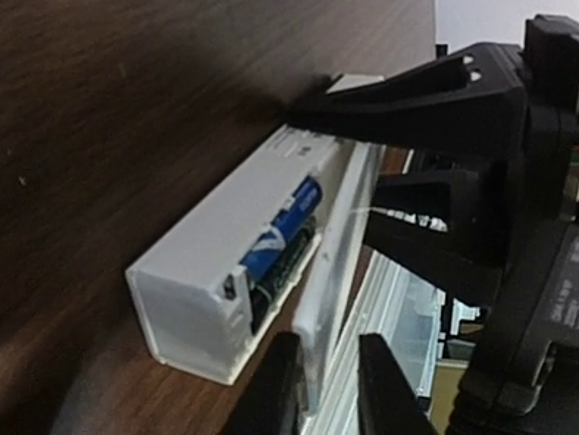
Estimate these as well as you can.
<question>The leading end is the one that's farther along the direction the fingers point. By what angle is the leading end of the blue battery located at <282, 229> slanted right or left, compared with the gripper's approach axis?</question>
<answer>20° right.</answer>
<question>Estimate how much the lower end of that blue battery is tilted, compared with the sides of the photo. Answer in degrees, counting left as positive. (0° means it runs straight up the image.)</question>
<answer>37</answer>
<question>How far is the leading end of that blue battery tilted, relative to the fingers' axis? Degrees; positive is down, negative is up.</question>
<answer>4</answer>
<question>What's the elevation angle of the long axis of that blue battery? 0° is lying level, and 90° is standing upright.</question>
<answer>2°.</answer>
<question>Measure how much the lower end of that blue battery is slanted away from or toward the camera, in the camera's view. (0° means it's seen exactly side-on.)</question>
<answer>48° toward.</answer>
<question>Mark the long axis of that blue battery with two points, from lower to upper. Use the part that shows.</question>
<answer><246, 276> and <318, 182></answer>
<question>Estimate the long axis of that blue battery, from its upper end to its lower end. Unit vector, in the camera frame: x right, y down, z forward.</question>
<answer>[-0.40, 0.52, -0.75]</answer>
